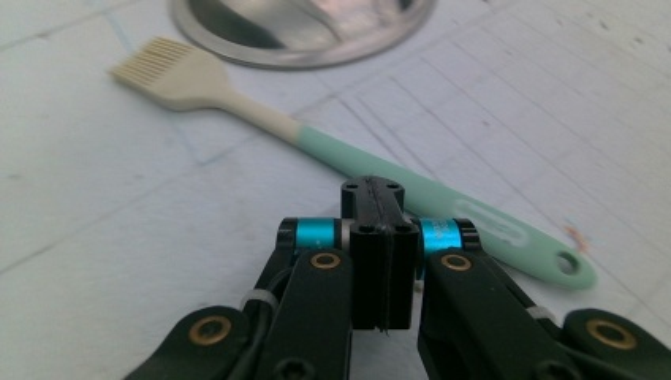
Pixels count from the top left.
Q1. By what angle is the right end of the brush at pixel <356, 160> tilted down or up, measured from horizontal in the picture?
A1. 26° down

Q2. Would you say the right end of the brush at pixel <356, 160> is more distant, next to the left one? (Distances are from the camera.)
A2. Nope

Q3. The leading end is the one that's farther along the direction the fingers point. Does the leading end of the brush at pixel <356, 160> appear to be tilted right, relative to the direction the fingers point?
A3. Nope

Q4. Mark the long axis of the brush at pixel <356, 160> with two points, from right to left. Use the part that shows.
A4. <596, 278> and <121, 46>

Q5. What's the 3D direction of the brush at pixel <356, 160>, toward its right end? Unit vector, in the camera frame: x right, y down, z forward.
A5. [0.84, 0.44, -0.31]

